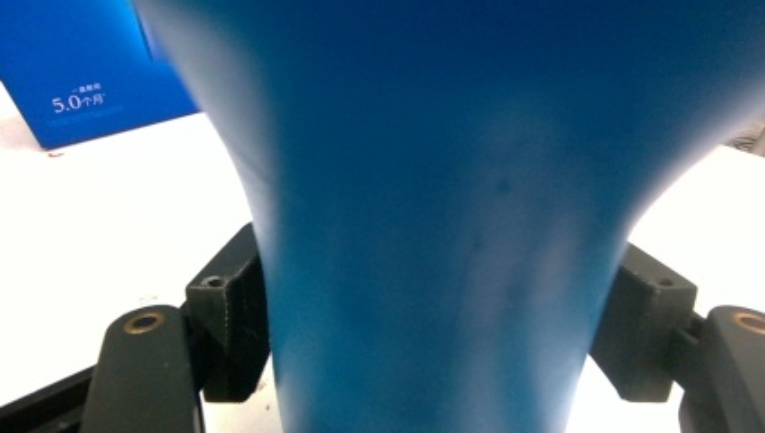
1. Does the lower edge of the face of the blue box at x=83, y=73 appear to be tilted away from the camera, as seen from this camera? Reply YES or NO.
YES
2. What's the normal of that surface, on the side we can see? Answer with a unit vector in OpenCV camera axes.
(0.60, 0.49, -0.63)
